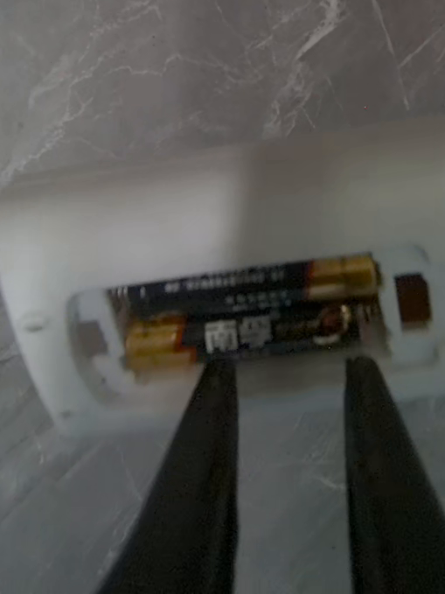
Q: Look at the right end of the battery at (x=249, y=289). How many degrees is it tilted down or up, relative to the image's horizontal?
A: Up by 7°.
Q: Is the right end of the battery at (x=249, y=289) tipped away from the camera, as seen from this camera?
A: No.
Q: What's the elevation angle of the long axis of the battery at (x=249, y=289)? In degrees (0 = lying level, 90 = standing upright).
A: 24°.
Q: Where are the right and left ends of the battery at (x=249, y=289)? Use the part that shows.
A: (x=379, y=274) and (x=112, y=305)
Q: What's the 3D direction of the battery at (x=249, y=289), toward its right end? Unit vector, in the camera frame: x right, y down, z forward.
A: [0.97, -0.07, -0.23]
